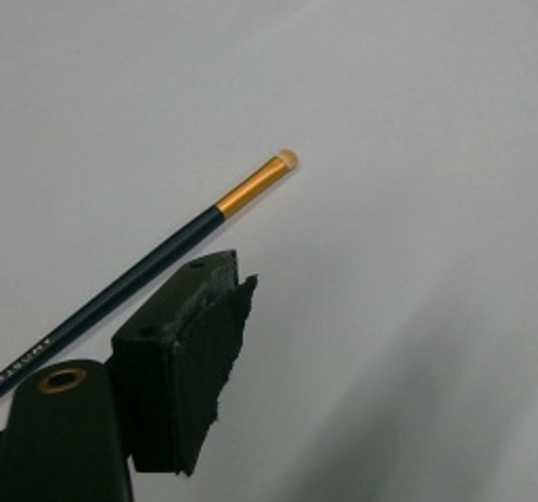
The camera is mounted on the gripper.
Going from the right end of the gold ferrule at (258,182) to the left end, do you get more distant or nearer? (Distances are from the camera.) nearer
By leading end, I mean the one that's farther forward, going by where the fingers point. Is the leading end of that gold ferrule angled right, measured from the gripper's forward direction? yes
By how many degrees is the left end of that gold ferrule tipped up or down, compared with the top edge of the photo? 38 degrees down
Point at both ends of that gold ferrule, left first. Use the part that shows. (221,211) and (294,154)
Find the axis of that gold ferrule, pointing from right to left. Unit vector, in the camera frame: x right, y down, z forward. (-0.70, 0.63, -0.32)
